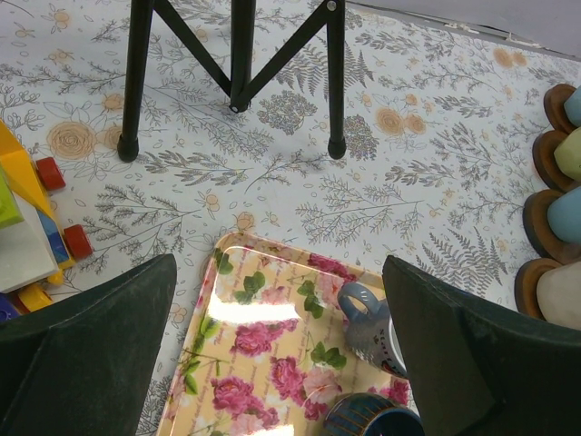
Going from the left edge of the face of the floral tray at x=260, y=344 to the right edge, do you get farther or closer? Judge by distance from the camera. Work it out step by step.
Normal (right, down, forward): [0.32, -0.32, -0.89]
Result: Farther
